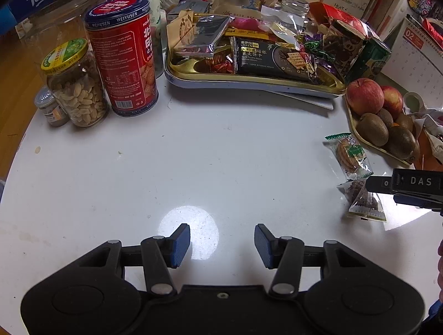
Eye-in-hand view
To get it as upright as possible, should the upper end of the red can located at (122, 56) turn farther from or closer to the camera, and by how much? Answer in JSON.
{"turn": "closer", "degrees": 1}
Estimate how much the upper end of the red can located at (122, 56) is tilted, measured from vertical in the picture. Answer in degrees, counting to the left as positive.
15
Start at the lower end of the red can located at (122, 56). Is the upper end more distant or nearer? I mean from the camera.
nearer
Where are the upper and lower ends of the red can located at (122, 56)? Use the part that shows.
(110, 0) and (140, 113)
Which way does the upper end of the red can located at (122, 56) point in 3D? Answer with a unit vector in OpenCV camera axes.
(0.08, -0.46, -0.89)
